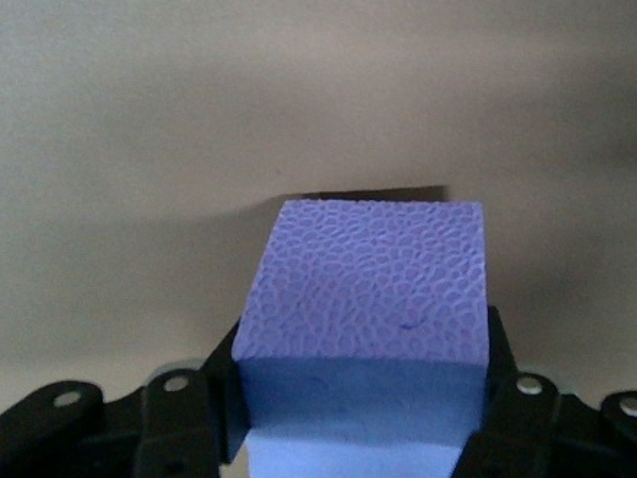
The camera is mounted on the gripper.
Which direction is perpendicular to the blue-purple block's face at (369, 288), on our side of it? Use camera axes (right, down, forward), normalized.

[-0.12, -0.72, -0.69]

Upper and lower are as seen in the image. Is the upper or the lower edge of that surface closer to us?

The lower edge.

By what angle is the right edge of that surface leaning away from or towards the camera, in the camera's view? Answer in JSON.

{"direction": "towards", "degrees": 5}

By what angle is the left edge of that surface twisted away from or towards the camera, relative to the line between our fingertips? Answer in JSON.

{"direction": "none", "degrees": 0}

